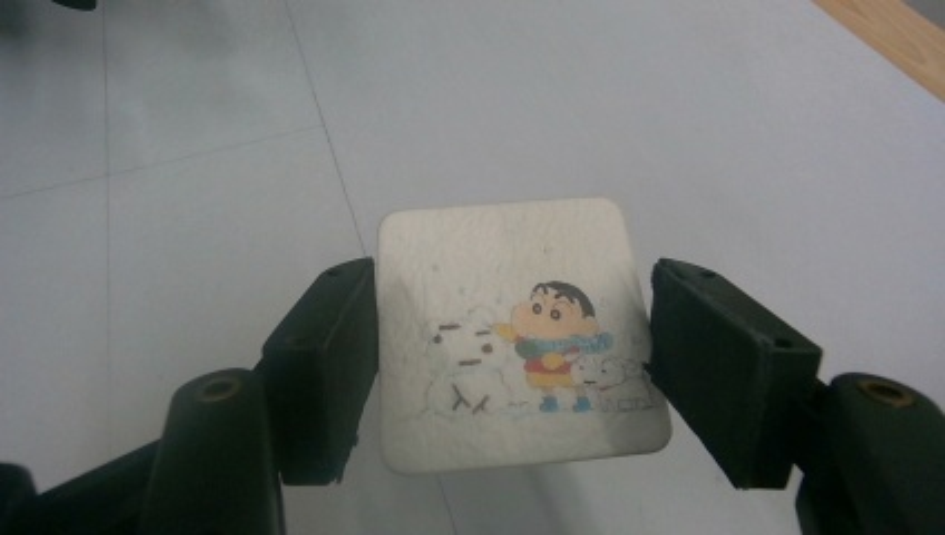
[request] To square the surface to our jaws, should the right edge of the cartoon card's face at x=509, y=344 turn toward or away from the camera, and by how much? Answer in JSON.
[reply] {"turn": "away", "degrees": 1}
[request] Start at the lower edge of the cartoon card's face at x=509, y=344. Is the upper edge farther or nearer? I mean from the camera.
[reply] farther
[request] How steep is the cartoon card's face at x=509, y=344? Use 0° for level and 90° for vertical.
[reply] 8 degrees
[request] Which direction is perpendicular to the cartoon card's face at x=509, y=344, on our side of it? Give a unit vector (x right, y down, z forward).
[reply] x=0.00, y=-0.38, z=-0.92
